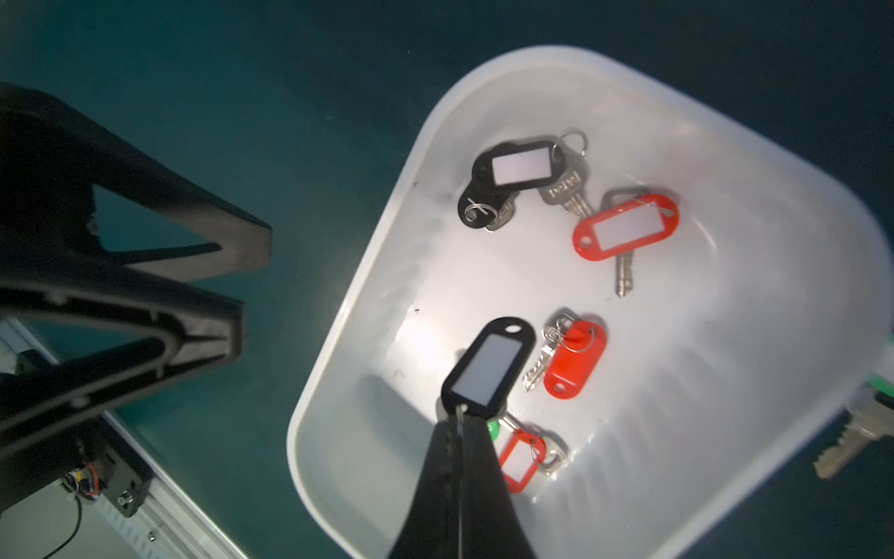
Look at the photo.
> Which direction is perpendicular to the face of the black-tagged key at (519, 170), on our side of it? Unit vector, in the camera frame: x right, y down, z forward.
x=-0.19, y=0.38, z=-0.91
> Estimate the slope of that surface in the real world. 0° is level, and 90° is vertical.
13 degrees
